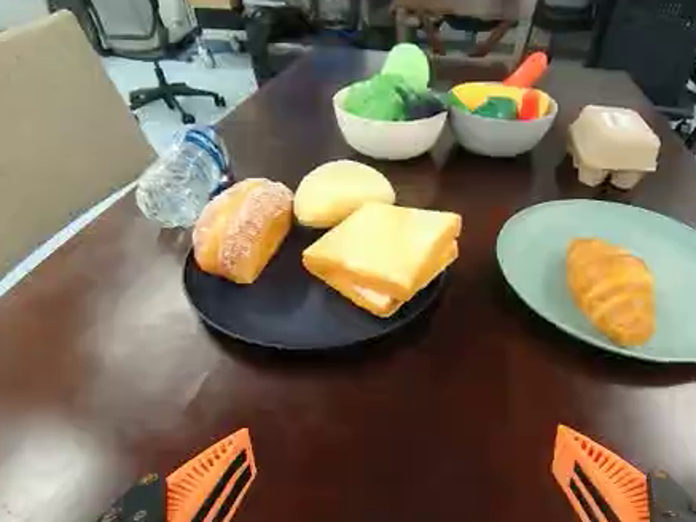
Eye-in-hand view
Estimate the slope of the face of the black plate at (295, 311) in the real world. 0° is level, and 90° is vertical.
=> 2 degrees
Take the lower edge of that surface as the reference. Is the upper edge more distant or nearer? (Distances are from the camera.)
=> more distant
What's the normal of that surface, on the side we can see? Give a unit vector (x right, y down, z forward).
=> [-0.04, -0.81, -0.59]
